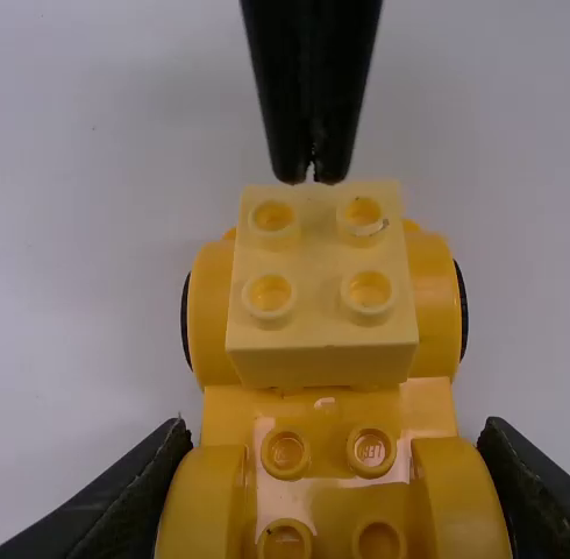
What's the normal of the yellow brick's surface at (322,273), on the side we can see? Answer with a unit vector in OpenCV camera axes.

[-0.10, -0.42, -0.90]

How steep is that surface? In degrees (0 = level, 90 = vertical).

4 degrees

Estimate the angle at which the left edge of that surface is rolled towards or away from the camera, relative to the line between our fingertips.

1 degree away from the camera

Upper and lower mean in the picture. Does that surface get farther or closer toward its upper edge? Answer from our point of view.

farther

